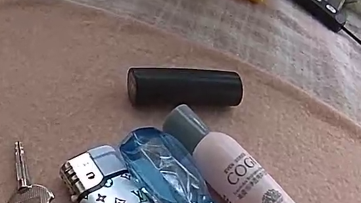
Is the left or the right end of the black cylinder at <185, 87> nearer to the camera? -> left
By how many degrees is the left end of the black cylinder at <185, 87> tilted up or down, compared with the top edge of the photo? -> up by 1°
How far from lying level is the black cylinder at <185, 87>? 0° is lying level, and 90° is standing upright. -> 3°
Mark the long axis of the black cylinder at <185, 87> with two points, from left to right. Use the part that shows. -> <126, 88> and <243, 89>
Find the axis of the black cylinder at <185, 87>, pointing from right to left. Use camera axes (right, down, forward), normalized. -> [-0.94, 0.03, -0.33]
